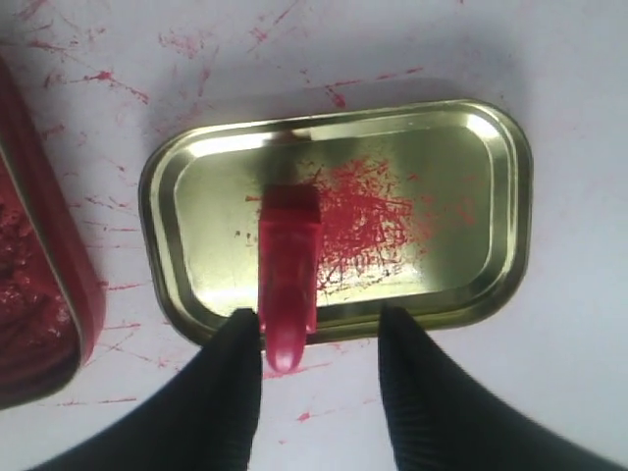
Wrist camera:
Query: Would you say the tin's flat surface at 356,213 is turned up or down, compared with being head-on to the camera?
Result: down
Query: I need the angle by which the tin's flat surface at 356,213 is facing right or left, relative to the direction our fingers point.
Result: right by 3 degrees
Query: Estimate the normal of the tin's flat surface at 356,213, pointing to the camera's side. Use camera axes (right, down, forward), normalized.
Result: (0.06, 0.34, -0.94)
